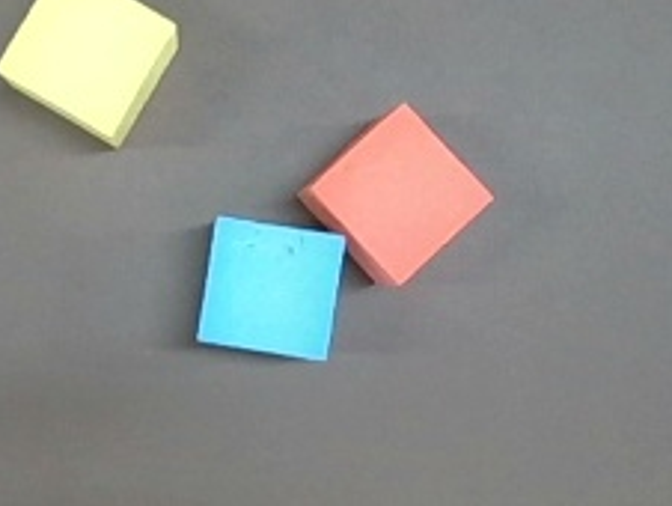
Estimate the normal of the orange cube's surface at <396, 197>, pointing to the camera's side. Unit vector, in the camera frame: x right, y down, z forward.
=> [0.11, 0.00, -0.99]
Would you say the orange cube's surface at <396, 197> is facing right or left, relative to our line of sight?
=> Right
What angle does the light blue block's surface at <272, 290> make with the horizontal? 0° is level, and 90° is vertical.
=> 3°
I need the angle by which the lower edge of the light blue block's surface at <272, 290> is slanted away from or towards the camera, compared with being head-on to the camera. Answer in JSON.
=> {"direction": "away", "degrees": 2}
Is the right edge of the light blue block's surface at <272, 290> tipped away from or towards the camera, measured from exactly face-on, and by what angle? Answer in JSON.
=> {"direction": "away", "degrees": 1}
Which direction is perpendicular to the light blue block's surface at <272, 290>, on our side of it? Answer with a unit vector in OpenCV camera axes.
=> [0.08, 0.00, -1.00]
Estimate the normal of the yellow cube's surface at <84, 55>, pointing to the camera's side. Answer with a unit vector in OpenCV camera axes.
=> [0.12, 0.00, -0.99]
